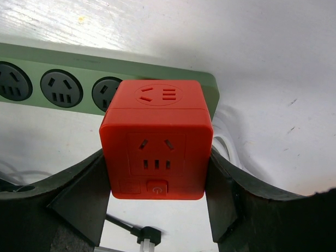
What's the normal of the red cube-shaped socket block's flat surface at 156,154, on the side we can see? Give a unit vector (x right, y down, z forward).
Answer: (0.01, 0.56, -0.83)
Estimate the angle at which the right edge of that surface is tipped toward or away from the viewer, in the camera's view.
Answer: 3 deg toward
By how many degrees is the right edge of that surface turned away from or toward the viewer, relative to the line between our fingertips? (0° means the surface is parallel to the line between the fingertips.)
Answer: 0 deg
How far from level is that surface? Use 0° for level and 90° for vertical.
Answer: 3 deg
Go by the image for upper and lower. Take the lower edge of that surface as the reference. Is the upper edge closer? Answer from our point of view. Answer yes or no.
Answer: yes
